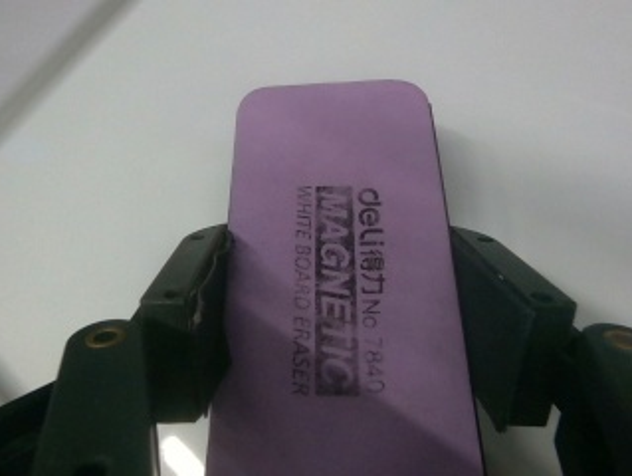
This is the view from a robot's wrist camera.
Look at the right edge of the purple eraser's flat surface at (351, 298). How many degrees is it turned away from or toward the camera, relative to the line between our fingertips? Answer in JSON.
{"direction": "toward", "degrees": 5}
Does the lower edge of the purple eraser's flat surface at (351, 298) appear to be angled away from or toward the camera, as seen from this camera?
toward
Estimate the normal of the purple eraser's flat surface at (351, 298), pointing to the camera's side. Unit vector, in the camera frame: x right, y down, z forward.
(-0.04, -0.34, -0.94)
